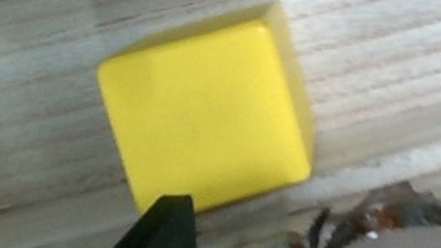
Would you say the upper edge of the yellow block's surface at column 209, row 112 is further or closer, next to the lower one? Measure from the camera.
Closer.
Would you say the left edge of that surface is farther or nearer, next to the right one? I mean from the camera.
Farther.
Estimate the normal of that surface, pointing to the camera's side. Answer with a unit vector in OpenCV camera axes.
x=-0.16, y=0.26, z=-0.95
